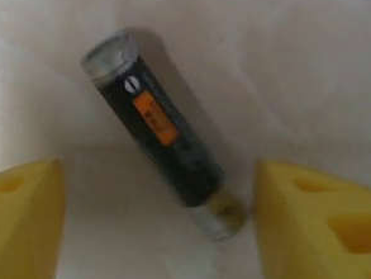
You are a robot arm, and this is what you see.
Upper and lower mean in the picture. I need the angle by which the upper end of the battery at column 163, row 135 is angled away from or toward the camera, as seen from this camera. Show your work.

Ends: upper column 98, row 44; lower column 234, row 234
Axis, lower to upper (right, down, forward): x=-0.54, y=-0.74, z=-0.40
Result: Toward the camera by 23°

